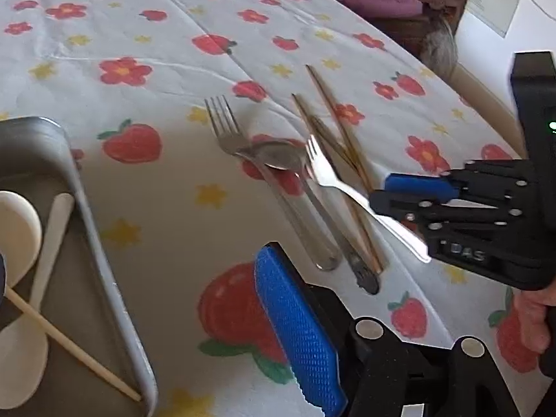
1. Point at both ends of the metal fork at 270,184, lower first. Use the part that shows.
333,269 and 203,101
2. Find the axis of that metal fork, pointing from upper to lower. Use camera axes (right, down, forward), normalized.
[0.56, 0.73, -0.39]
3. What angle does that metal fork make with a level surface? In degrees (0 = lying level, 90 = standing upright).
0°
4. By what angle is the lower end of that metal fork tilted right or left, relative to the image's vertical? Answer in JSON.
{"direction": "right", "degrees": 38}
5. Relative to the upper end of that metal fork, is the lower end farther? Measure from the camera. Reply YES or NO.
NO
